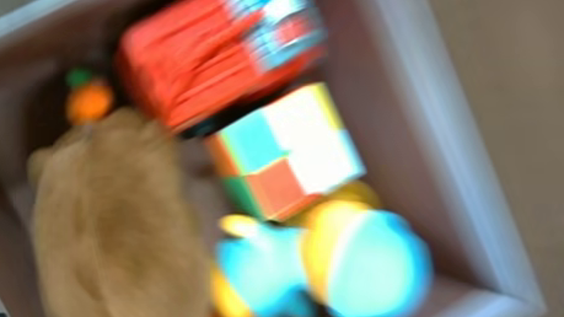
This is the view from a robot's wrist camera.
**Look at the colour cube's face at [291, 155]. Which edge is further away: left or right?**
The right edge.

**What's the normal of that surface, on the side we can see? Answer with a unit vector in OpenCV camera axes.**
(0.39, 0.01, -0.92)

